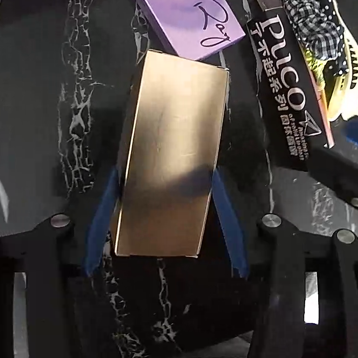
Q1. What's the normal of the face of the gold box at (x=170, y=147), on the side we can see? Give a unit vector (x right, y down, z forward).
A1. [0.29, 0.17, -0.94]

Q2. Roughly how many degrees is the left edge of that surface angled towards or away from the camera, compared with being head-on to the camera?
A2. towards the camera by 15 degrees

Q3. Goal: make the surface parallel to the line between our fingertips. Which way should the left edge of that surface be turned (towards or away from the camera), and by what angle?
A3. turn it away from the camera by 13 degrees

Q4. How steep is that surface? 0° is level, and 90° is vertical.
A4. 1 degree

